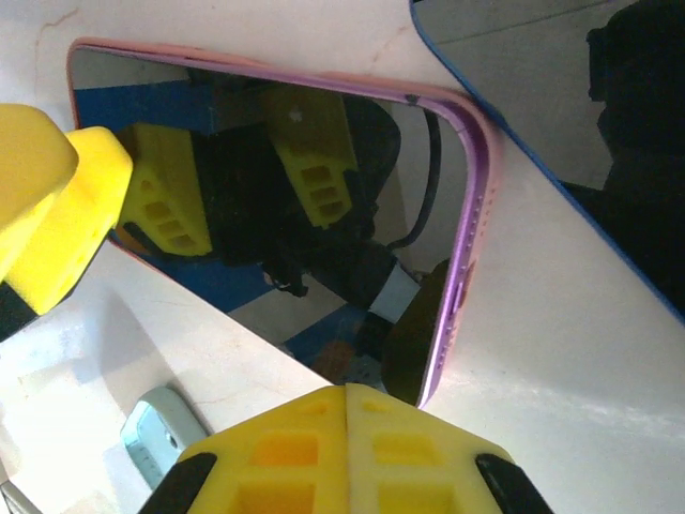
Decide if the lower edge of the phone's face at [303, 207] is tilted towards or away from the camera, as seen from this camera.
Away
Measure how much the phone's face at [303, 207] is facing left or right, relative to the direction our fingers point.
Left by 35°
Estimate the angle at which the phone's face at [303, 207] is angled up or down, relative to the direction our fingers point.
0°
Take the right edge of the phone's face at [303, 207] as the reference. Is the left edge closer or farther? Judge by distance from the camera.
Farther
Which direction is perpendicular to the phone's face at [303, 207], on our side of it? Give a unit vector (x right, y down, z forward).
x=-0.57, y=0.37, z=-0.73
